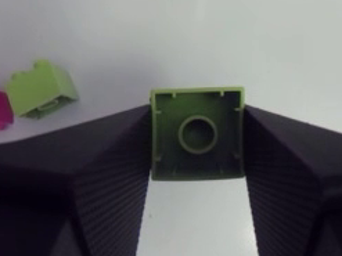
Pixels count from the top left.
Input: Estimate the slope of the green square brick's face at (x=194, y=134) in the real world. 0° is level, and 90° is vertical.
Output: 12 degrees.
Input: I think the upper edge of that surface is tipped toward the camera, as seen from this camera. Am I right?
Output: Yes.
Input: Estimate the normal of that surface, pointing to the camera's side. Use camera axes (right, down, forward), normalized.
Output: x=-0.08, y=0.19, z=-0.98
